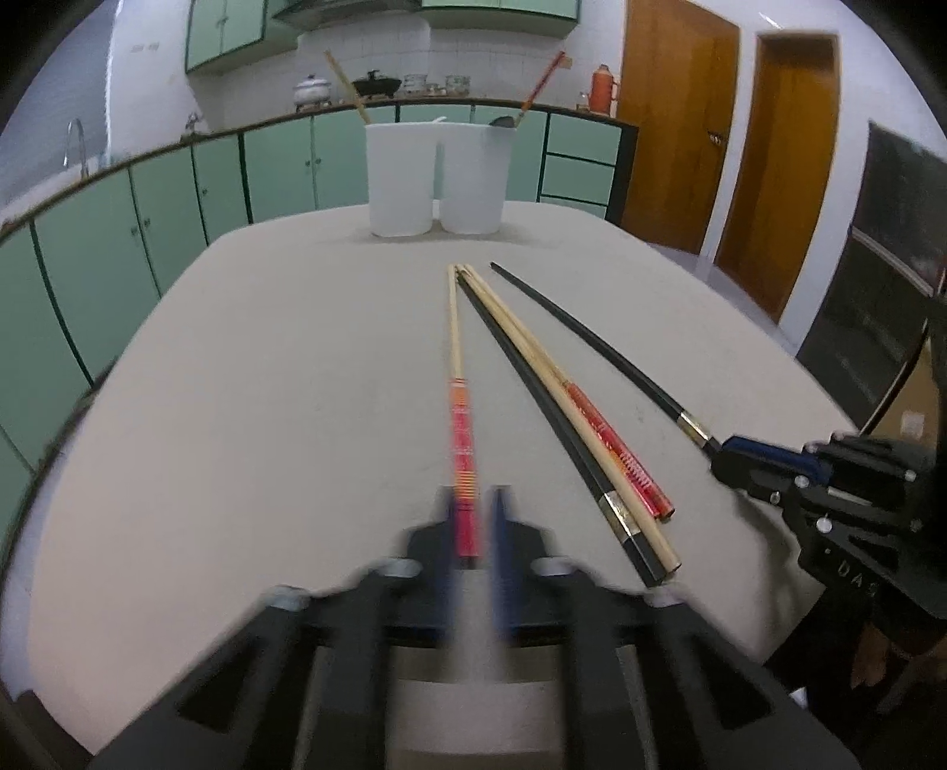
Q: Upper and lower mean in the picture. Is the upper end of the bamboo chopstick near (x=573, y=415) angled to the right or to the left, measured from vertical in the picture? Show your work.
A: Ends: upper (x=460, y=266); lower (x=674, y=570)
Result: to the left
